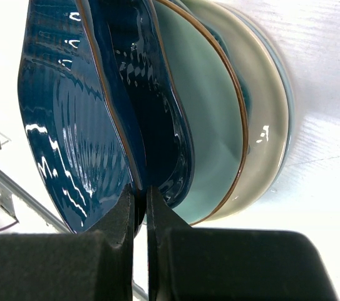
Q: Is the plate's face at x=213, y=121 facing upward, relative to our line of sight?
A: nope
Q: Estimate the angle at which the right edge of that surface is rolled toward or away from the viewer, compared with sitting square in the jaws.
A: toward by 43 deg
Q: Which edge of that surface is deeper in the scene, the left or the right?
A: left
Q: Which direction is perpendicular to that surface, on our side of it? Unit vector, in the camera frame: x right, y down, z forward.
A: (-0.60, 0.35, -0.72)
